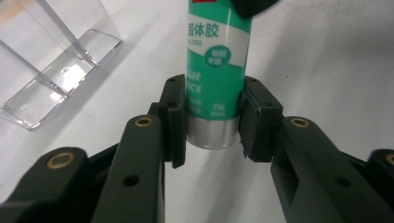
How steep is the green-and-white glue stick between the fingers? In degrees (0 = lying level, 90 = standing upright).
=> 49 deg.
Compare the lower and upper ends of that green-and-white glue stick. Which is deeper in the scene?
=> The lower end.
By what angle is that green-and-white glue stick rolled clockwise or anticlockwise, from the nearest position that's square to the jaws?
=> 6 deg clockwise.
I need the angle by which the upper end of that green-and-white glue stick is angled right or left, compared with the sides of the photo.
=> 8 deg right.
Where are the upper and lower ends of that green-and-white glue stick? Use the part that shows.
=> <227, 0> and <205, 148>
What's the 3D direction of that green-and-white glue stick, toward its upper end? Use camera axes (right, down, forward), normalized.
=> (0.11, -0.92, -0.37)
